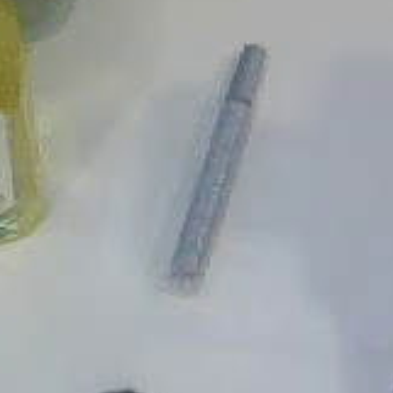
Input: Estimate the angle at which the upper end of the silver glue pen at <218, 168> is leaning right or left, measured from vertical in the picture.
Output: 17 degrees right.
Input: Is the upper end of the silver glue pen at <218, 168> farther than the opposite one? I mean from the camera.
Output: Yes.
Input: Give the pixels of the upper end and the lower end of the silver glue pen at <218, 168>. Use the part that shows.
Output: <256, 44> and <180, 292>
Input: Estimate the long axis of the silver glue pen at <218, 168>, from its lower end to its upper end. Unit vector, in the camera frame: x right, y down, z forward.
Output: x=0.27, y=-0.88, z=0.38
